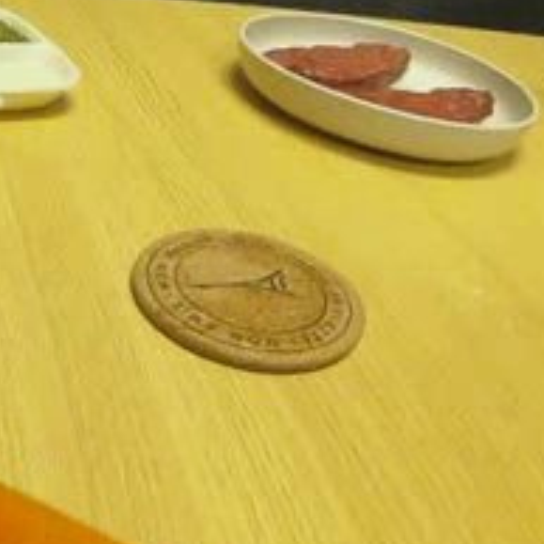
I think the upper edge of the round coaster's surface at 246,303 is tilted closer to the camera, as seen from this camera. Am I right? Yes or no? No.
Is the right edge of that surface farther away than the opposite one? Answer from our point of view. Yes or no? Yes.
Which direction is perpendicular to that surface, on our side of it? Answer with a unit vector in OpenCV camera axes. [0.33, -0.81, -0.49]
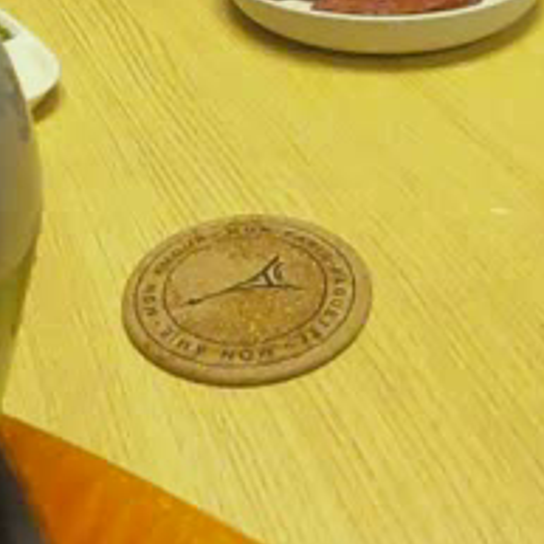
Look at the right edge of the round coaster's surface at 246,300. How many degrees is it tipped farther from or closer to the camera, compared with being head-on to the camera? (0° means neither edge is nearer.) 5 deg farther.
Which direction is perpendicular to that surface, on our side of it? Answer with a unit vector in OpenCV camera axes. [0.07, -0.73, -0.68]
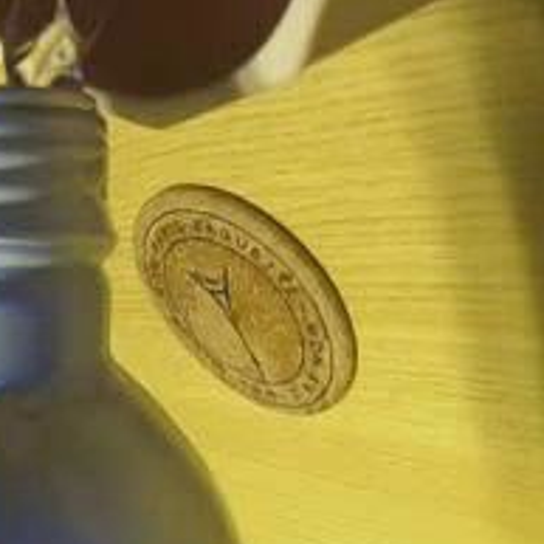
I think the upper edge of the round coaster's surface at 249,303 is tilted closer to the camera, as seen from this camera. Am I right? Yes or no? Yes.
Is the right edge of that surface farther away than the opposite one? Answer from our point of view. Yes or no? No.
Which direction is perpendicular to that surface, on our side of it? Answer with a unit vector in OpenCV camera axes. [-0.62, 0.46, -0.64]
